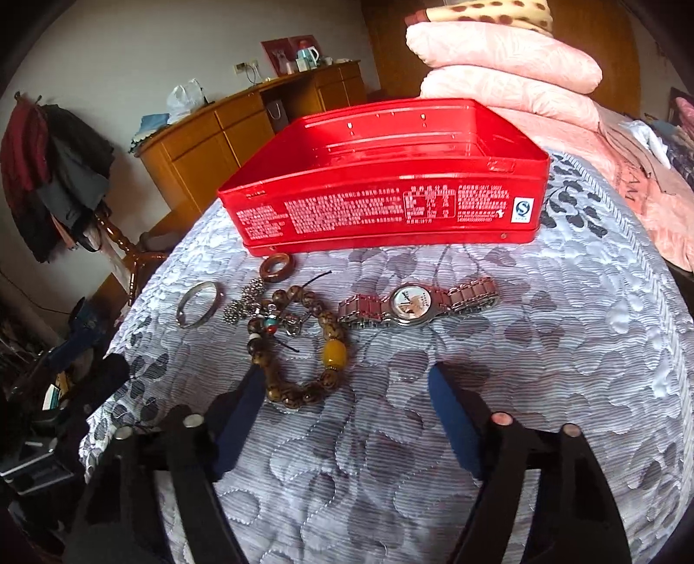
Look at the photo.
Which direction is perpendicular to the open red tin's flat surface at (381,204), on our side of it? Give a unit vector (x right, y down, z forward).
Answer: [-0.15, 0.74, -0.65]
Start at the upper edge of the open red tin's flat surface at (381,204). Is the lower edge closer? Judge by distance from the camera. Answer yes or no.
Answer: No
